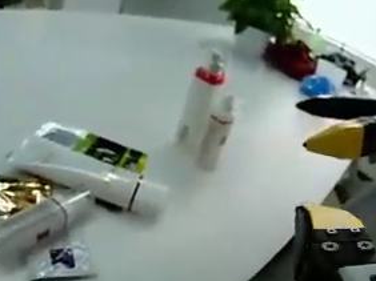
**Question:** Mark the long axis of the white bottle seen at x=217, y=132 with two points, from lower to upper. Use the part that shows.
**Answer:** x=201, y=168 and x=231, y=96

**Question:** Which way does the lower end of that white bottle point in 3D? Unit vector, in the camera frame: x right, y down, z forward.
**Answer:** (-0.30, 0.81, 0.50)

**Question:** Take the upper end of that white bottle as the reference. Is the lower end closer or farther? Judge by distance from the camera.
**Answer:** farther

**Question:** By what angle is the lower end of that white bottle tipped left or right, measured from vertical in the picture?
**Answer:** left by 23°

